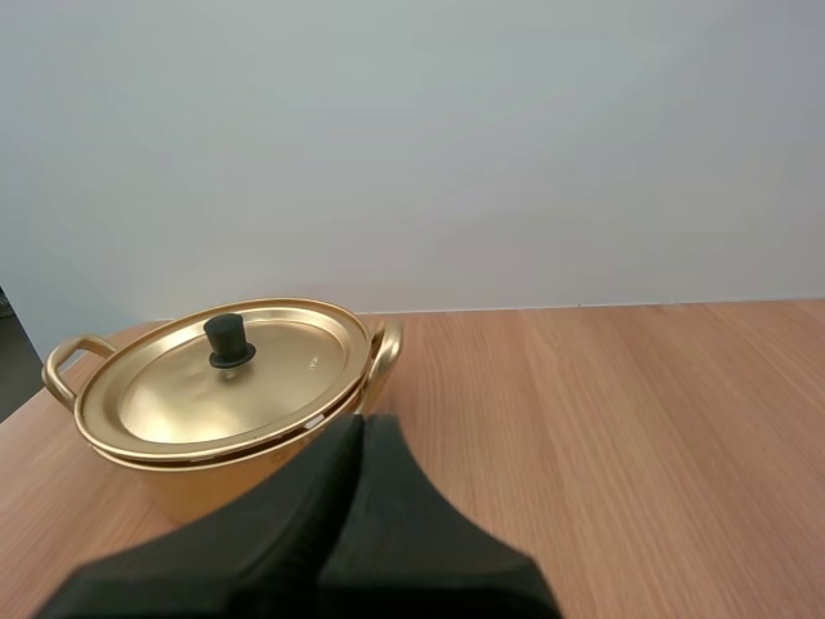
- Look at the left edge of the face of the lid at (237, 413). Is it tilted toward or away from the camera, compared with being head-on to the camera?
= away
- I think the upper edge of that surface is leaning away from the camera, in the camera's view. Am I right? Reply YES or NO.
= YES
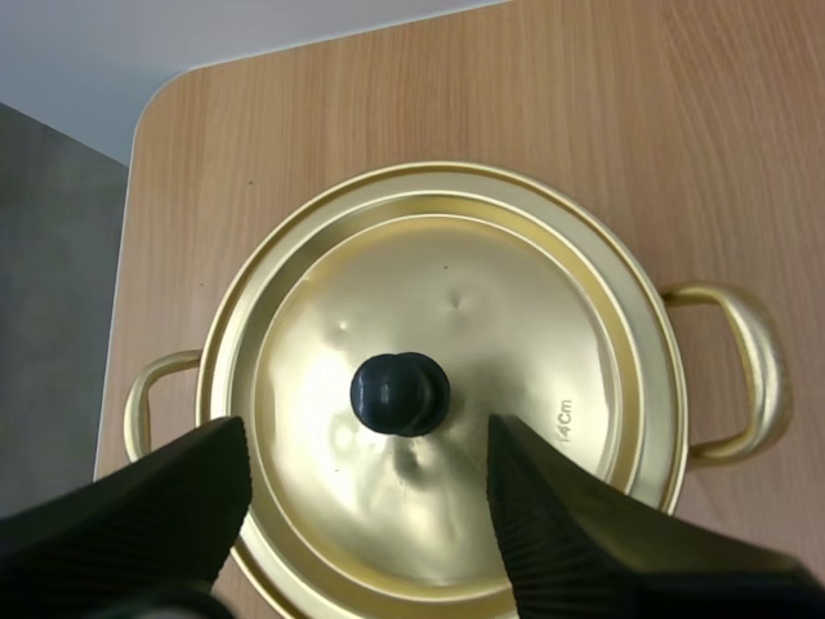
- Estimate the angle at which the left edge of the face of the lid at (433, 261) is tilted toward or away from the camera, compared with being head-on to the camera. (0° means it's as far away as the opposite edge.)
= away by 14°
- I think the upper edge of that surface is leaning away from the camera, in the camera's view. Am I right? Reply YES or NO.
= YES
